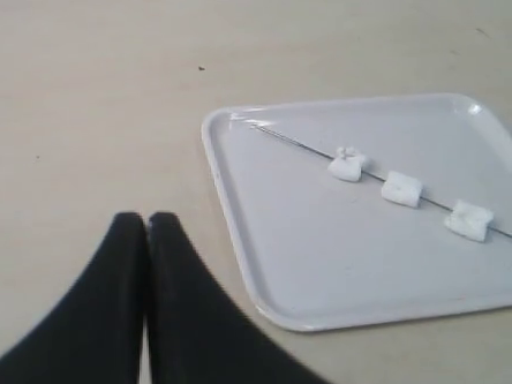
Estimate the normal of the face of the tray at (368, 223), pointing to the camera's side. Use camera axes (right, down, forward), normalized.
(0.17, -0.61, -0.77)
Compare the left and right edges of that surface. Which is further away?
right
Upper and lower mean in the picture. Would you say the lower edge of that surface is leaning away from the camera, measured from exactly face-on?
nope
